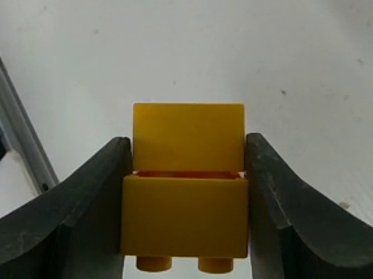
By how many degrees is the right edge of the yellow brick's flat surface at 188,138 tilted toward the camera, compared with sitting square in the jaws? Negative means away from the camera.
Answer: 0
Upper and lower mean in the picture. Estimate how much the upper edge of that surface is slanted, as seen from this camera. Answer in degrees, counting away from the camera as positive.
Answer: 14
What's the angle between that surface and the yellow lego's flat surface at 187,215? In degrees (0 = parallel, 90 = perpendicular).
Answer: 12°
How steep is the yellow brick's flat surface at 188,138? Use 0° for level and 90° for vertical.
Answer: 42°
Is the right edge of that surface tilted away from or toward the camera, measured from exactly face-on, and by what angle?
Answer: 3° toward
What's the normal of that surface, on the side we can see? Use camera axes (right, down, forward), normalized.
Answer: x=-0.05, y=-0.25, z=-0.97
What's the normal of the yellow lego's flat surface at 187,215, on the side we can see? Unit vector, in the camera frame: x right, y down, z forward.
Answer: x=0.00, y=-0.05, z=-1.00
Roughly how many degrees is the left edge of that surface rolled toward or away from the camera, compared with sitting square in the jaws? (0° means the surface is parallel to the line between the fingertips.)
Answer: 3° toward
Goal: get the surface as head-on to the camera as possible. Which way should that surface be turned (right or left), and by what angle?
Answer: 0°
